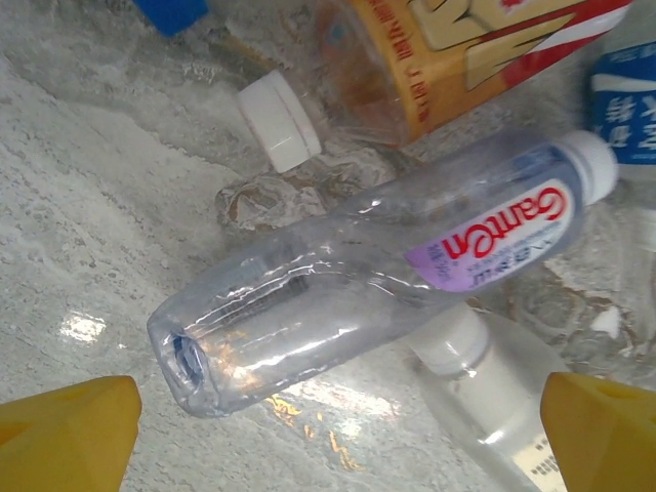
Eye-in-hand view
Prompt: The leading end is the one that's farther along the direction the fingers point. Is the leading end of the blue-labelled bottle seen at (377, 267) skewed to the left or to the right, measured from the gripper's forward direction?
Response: To the right

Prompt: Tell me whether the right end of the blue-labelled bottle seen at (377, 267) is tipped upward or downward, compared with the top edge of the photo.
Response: Upward

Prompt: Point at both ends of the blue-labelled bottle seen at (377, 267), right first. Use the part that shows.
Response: (609, 149) and (164, 374)

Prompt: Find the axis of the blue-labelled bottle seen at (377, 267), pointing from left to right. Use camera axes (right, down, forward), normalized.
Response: x=0.89, y=-0.45, z=0.04

